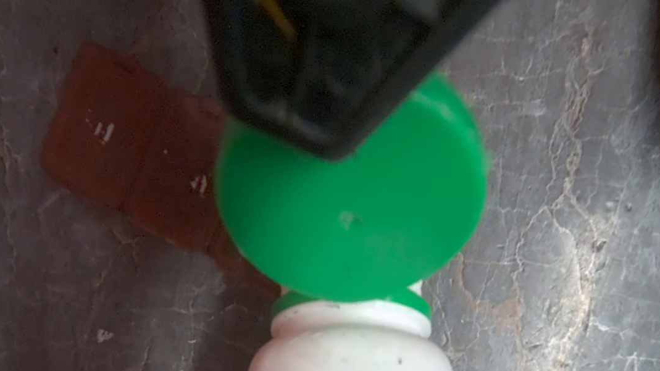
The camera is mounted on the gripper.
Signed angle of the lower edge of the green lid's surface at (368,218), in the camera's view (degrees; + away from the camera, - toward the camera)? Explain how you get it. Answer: Normal (right, down, forward): x=-0.04, y=0.60, z=-0.80
Result: 40
